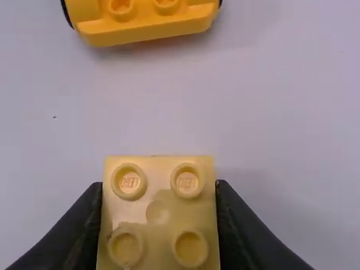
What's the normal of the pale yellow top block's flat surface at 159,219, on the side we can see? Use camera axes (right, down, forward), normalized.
(0.05, -0.20, -0.98)

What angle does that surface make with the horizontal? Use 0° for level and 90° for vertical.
7 degrees

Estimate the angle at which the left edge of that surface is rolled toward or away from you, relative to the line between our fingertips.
0 degrees

